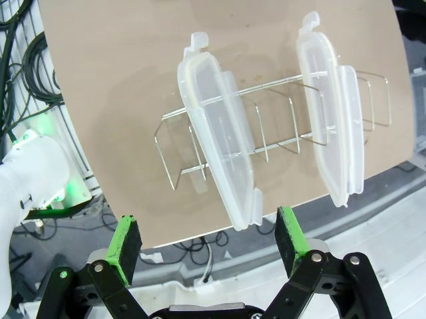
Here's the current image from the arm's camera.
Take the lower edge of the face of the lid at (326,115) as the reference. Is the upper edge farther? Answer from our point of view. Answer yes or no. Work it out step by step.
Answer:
Normal (right, down, forward): (-0.94, 0.18, 0.28)
Result: No.
